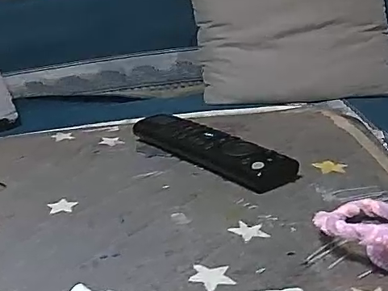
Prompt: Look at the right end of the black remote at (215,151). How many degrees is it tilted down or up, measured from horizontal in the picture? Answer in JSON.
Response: {"direction": "down", "degrees": 22}

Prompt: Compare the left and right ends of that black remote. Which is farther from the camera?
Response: Left

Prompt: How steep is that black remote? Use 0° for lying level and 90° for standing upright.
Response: 0°

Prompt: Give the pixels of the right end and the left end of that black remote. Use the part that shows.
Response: (294,184) and (135,120)

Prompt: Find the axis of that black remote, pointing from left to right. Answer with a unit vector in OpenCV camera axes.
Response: x=0.63, y=0.25, z=-0.74

